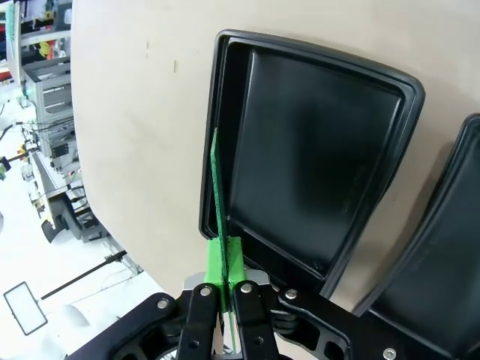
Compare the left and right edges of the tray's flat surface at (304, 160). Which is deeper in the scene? left
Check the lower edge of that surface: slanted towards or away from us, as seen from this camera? away
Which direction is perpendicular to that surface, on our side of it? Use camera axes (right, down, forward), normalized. (-0.63, 0.33, -0.70)
